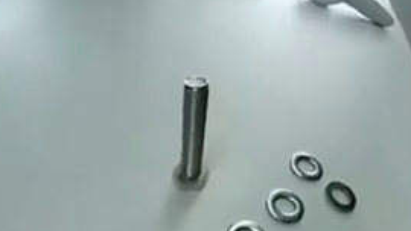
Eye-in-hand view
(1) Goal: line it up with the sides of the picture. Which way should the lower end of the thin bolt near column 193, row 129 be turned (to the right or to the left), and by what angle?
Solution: turn it to the right by 4°
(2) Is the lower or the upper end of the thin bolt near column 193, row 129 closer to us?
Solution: the upper end
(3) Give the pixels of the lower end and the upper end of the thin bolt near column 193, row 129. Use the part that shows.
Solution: column 190, row 183 and column 197, row 76
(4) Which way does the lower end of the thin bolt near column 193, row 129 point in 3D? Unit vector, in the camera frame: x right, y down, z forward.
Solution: (-0.08, 0.75, 0.66)
